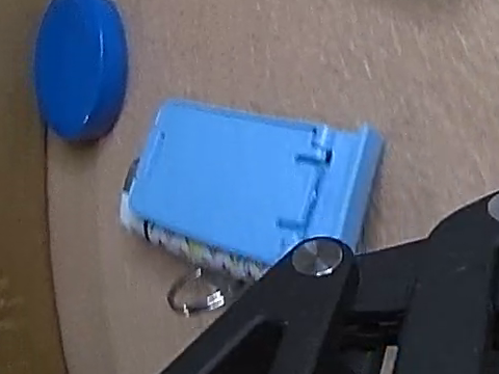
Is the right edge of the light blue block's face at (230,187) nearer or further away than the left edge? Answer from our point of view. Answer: nearer
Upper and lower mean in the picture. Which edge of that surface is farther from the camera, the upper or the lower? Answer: upper
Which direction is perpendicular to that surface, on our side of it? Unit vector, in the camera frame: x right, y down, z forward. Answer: x=-0.59, y=-0.33, z=-0.73
